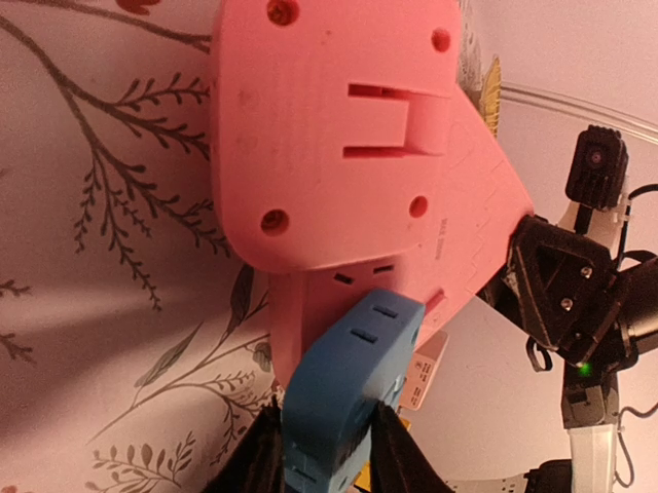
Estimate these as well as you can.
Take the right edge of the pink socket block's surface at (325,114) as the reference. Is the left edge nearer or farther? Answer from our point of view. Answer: nearer
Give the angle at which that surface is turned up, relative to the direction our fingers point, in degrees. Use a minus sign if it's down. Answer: -3
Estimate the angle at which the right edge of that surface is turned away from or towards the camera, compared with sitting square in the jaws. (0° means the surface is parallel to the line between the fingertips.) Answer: 26 degrees away
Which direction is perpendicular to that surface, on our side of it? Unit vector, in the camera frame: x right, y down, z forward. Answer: x=0.45, y=0.43, z=-0.78
